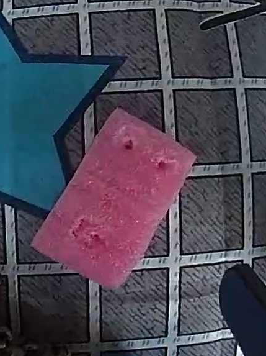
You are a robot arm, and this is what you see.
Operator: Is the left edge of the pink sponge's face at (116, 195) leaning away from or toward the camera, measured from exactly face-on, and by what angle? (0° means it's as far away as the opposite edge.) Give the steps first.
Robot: Normal (right, down, forward): (0.16, -0.01, -0.99)
Result: 7 degrees toward
